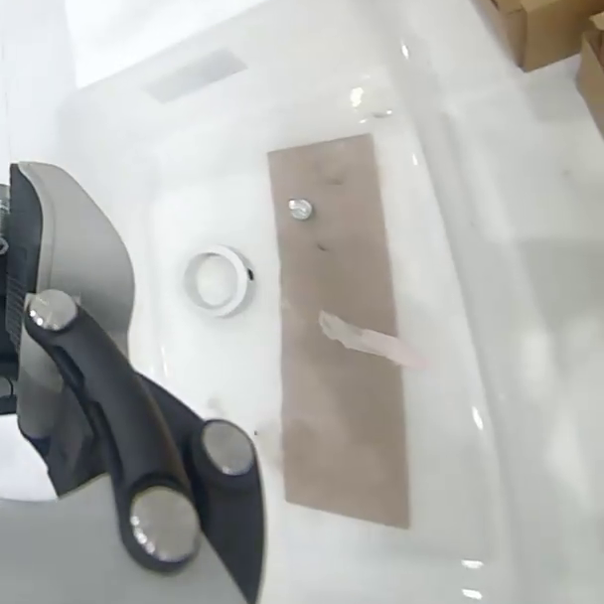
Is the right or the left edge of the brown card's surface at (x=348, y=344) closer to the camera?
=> right
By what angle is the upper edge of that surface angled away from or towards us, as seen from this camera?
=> 0 degrees
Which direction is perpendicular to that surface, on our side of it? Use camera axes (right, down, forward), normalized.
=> x=-0.22, y=-0.07, z=-0.97
